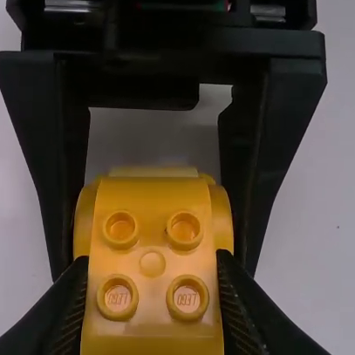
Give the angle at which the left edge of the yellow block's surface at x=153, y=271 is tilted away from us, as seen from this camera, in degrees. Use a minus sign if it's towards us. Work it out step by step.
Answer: Normal (right, down, forward): (0.07, -0.47, -0.88)
Result: -1
